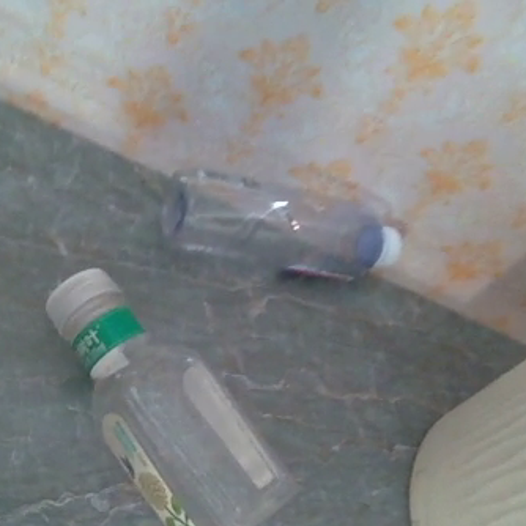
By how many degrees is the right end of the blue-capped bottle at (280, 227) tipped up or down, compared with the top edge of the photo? 13 deg down
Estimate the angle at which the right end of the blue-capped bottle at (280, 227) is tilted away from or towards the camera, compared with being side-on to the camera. 33 deg away
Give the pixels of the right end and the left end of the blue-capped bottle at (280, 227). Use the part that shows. (400, 255) and (163, 201)
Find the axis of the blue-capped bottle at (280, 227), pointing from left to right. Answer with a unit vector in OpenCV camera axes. [0.85, 0.16, 0.51]
